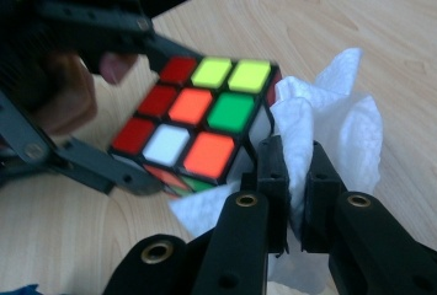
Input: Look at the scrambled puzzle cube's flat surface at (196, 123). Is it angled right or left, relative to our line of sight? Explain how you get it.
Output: Normal (right, down, forward): [-0.31, -0.48, -0.82]
Result: Left.
